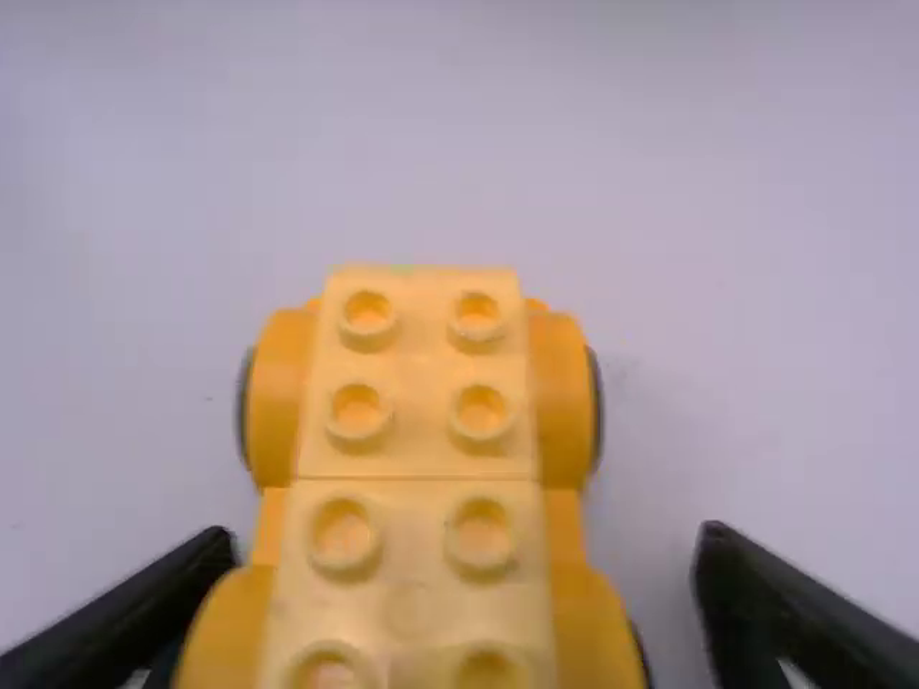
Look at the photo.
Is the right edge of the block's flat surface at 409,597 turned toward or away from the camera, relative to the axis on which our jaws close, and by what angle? away from the camera by 2°
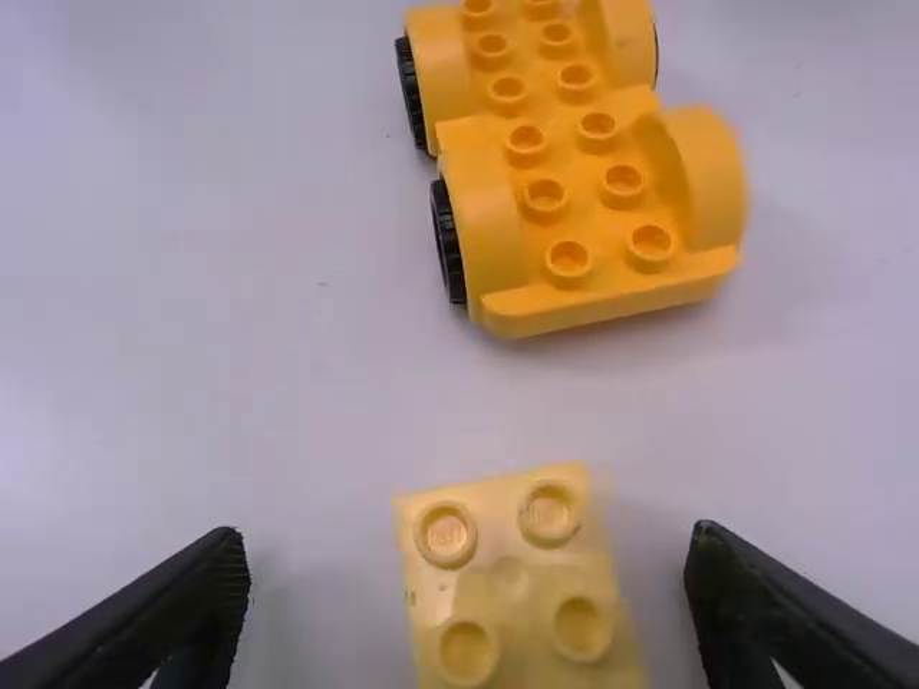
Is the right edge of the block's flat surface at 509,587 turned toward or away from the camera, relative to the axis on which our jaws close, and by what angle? away from the camera by 3°
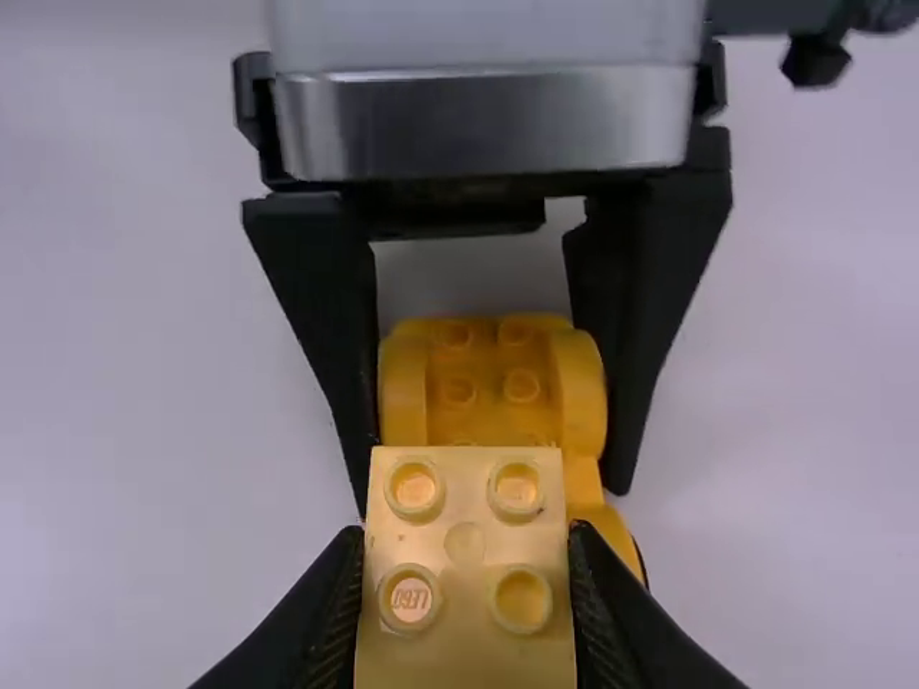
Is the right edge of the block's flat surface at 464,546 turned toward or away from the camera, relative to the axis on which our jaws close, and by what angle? toward the camera by 3°
